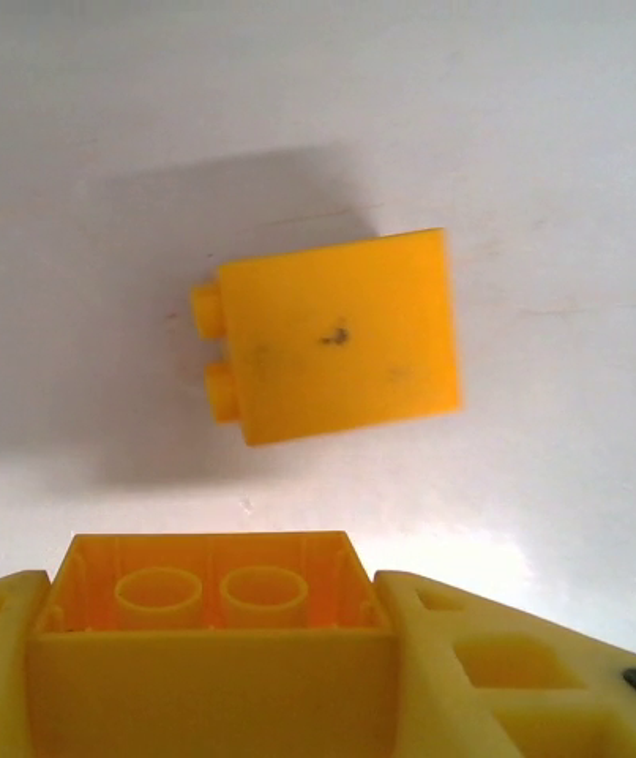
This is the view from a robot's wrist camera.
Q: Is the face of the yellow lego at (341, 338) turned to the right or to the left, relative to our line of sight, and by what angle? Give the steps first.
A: Normal (right, down, forward): (0.22, 0.15, -0.96)
Result: to the right by 15 degrees
